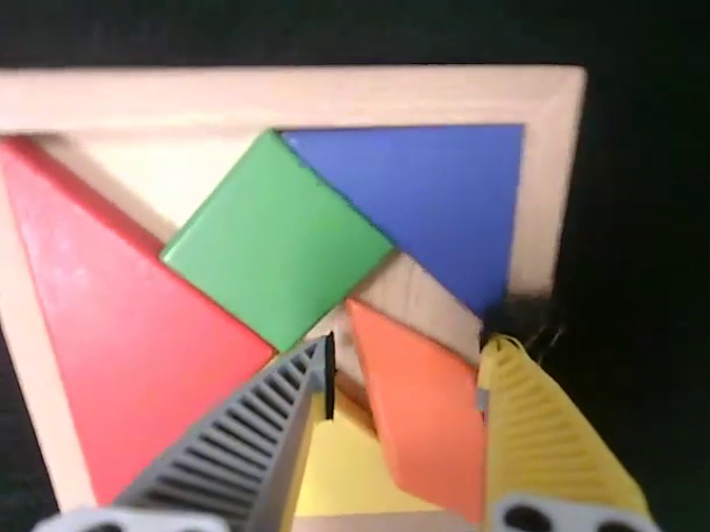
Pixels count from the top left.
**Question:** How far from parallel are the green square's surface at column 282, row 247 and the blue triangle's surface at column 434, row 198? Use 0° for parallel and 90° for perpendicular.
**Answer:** 1 deg

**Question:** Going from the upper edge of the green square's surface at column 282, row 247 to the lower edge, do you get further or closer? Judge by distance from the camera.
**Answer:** further

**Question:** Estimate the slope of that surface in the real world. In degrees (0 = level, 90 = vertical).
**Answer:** 1 deg

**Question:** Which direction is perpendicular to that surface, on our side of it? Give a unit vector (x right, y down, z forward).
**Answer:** x=0.05, y=0.38, z=-0.92

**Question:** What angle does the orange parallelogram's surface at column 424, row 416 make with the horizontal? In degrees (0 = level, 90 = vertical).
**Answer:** 1 deg

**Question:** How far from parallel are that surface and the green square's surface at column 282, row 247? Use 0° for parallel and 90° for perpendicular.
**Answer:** 2 deg

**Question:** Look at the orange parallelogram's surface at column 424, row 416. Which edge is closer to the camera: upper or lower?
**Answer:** the upper edge

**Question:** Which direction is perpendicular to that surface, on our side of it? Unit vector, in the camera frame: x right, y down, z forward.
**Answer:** x=0.02, y=0.35, z=-0.93

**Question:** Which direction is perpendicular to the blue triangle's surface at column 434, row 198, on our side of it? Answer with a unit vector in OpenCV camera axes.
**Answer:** x=0.03, y=0.39, z=-0.92

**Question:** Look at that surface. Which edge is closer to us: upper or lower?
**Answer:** the upper edge

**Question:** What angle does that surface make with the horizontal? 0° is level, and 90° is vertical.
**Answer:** 1 deg

